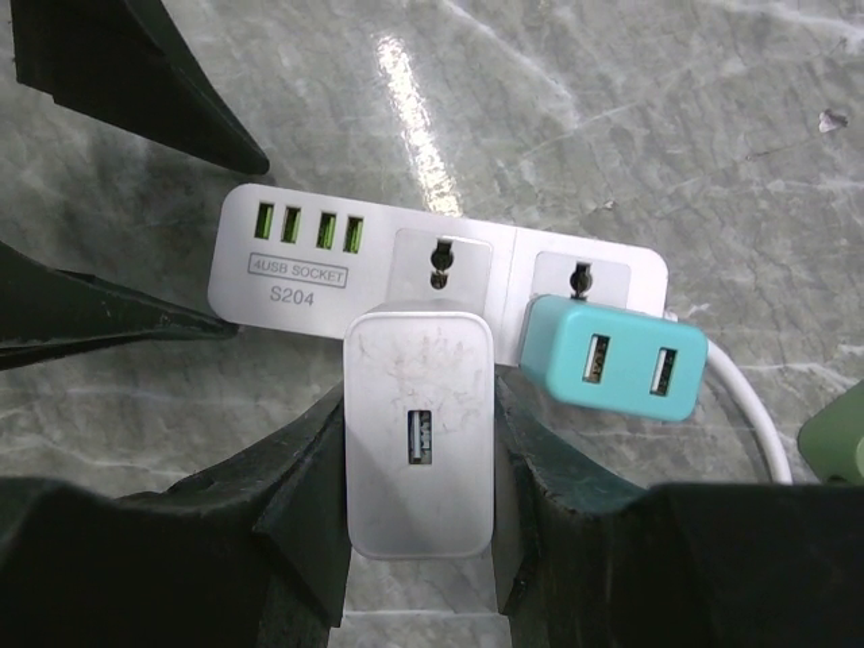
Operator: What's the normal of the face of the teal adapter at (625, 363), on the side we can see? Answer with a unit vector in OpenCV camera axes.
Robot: (-0.08, 0.04, -1.00)
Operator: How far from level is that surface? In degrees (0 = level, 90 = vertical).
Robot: 7 degrees
